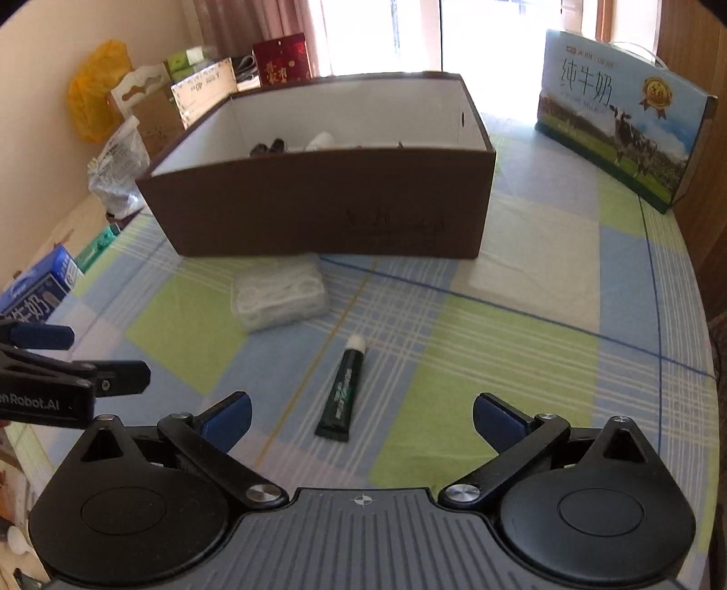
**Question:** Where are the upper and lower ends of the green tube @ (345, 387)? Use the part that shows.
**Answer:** (359, 335) and (331, 440)

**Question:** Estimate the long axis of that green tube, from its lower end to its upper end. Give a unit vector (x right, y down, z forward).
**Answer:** x=0.21, y=-0.78, z=0.59

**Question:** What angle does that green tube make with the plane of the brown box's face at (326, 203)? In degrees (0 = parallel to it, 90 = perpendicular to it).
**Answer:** 85°

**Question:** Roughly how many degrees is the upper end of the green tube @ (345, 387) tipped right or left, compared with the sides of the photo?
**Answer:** 15° right

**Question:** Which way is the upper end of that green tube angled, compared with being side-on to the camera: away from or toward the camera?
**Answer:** away from the camera

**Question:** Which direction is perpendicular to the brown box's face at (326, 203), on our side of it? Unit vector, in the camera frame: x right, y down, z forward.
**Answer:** x=-0.13, y=0.80, z=-0.59

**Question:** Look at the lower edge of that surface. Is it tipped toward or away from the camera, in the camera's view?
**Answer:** away from the camera

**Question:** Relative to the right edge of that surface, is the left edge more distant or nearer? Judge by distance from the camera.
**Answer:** more distant

